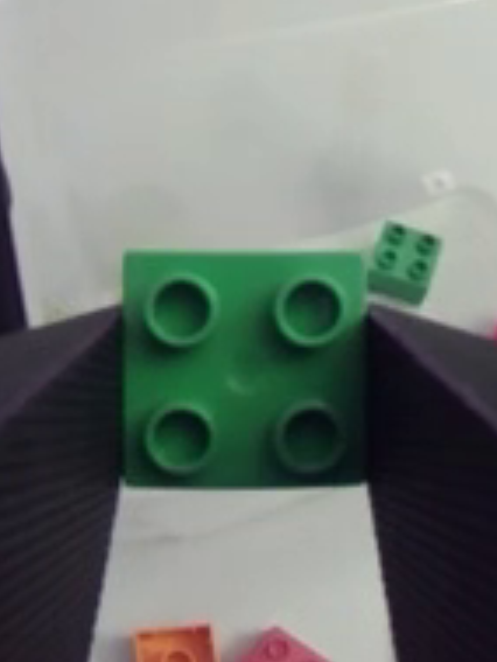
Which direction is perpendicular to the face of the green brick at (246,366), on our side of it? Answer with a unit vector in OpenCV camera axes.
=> [0.03, 0.10, -0.99]
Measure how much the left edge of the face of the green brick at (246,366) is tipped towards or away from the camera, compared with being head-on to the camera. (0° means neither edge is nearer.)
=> 2° towards
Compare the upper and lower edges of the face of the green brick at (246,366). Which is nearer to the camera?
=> upper
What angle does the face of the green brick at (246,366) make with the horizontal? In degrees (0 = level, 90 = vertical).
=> 32°
